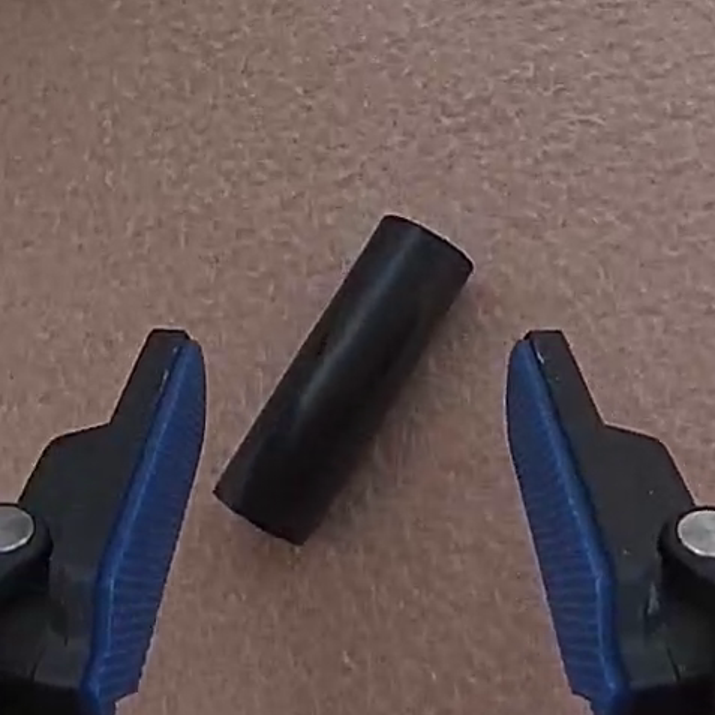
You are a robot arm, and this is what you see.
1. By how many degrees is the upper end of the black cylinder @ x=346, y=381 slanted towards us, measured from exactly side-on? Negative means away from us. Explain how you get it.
Ends: upper x=431, y=232; lower x=258, y=527
Axis, lower to upper (right, down, forward): (0.50, -0.87, 0.07)
Result: -3
